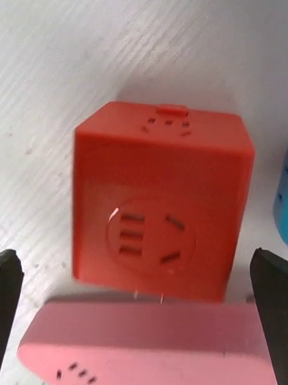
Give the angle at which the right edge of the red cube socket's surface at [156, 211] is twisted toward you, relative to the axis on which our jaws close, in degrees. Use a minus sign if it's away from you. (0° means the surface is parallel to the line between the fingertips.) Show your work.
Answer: Normal (right, down, forward): x=-0.12, y=0.38, z=-0.92
Line between the fingertips: x=1.00, y=0.00, z=0.00
Result: 7
